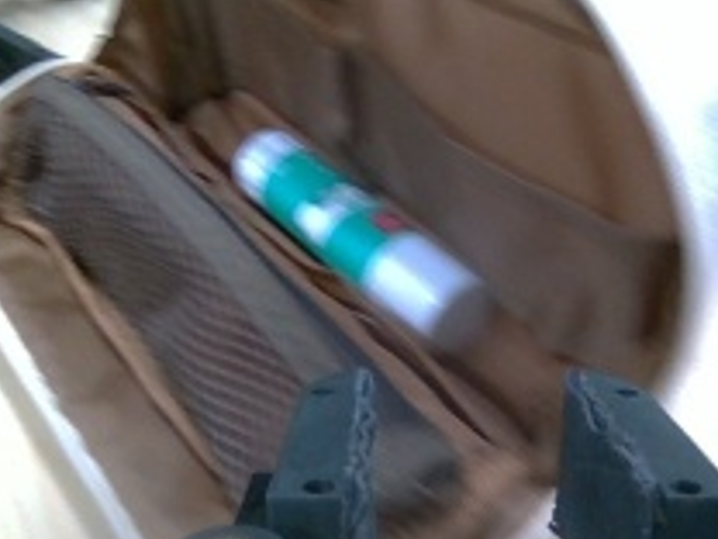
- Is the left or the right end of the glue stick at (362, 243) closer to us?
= The right end
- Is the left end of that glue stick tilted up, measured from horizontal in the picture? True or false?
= True
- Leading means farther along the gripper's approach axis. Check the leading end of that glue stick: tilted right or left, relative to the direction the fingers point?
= Left
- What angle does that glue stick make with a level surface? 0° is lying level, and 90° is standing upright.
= 2°
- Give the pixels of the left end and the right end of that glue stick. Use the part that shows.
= (240, 146) and (476, 334)
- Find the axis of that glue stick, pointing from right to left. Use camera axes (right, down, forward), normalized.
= (-0.63, -0.52, 0.57)
